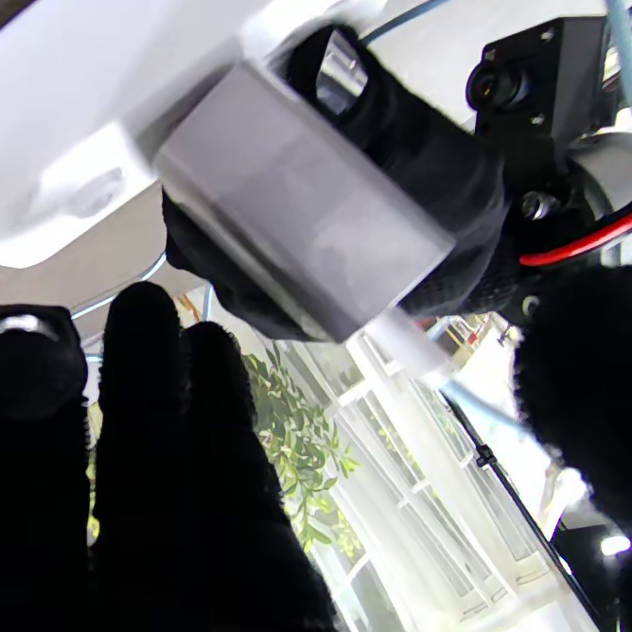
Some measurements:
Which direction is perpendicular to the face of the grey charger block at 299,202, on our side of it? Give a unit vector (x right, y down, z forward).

x=0.20, y=0.08, z=-0.98

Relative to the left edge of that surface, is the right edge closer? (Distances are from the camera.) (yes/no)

no

